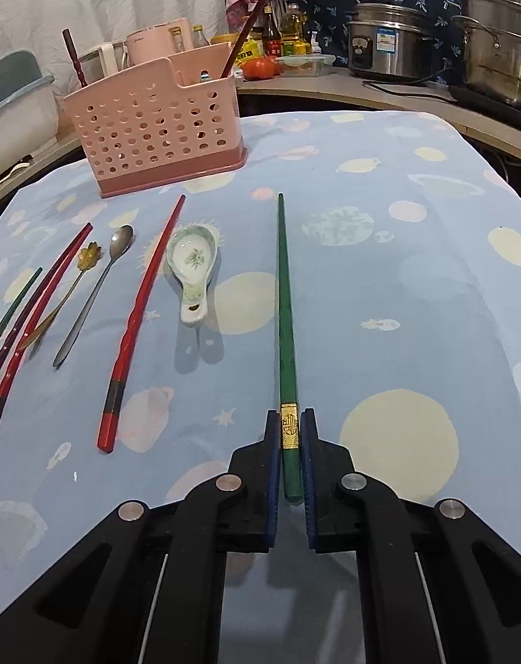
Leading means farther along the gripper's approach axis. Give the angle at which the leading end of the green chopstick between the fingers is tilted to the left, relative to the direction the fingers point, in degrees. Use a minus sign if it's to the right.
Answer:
3
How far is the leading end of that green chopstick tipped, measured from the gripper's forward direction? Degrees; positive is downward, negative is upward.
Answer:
-35
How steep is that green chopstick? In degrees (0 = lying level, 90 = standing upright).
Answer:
5 degrees
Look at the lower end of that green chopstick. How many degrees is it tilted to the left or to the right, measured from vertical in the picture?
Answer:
2 degrees right
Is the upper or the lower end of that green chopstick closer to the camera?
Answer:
lower
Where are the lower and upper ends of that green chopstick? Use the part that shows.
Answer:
column 293, row 504 and column 280, row 193
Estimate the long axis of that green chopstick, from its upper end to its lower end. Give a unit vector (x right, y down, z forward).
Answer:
[-0.02, 0.74, -0.68]
